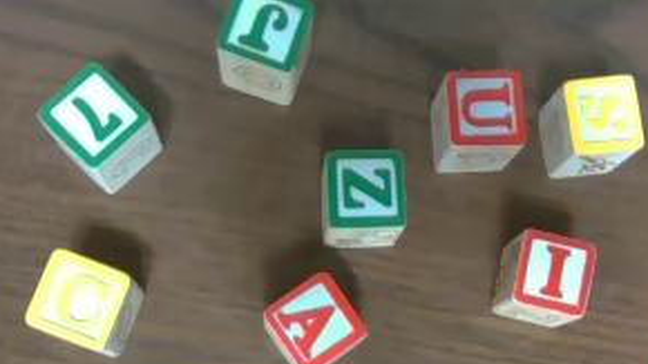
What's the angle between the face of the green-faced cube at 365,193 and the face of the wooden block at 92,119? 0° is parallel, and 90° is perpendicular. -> 3°.
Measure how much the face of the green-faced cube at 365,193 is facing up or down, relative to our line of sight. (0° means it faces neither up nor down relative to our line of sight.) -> 18° up.
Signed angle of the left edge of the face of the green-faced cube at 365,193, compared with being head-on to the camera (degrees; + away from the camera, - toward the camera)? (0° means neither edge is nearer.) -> -6
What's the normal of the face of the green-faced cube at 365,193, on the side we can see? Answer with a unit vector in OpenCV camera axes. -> [0.05, -0.32, -0.95]
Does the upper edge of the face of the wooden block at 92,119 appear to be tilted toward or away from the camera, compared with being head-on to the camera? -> Away from the camera.
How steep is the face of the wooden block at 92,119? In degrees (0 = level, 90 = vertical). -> 3°.
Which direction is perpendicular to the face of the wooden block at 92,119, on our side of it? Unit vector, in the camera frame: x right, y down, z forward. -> [0.08, -0.28, -0.96]
